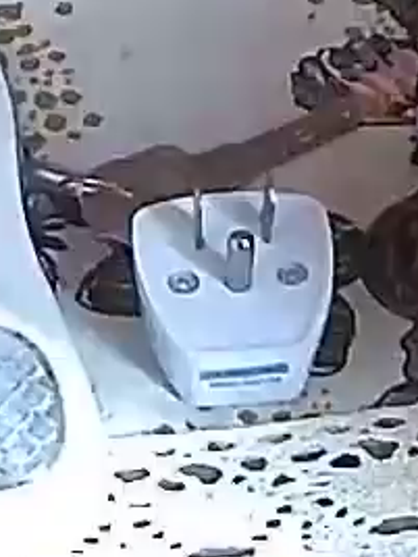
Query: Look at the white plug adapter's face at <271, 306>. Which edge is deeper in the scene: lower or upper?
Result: upper
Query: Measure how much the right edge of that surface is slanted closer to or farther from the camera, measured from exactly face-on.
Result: 2 degrees farther
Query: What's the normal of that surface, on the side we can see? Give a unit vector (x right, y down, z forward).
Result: (0.00, -0.41, -0.91)
